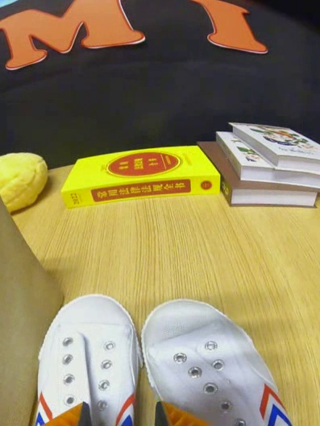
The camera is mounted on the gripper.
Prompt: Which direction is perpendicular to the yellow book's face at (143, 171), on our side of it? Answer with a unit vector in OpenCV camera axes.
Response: [-0.08, -0.82, -0.56]

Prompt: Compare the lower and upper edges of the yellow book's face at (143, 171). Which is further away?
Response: the upper edge

